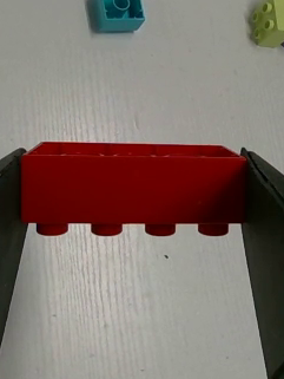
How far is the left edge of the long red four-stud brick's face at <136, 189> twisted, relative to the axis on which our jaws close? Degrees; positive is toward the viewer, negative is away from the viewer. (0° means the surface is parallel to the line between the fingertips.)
3

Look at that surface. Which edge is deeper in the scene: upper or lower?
the lower edge

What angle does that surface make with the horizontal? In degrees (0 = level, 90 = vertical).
24 deg

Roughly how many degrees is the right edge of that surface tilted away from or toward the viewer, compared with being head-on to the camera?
1 deg away from the viewer

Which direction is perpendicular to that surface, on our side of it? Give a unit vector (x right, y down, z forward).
[0.03, 0.15, -0.99]

